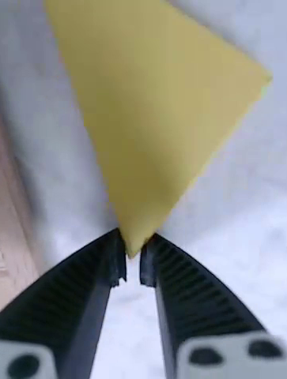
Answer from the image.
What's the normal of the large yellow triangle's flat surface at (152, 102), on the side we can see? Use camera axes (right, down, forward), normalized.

x=-0.03, y=0.45, z=-0.89

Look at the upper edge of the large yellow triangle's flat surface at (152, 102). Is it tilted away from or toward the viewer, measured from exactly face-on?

toward

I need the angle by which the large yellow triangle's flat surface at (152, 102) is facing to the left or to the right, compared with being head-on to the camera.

0 degrees

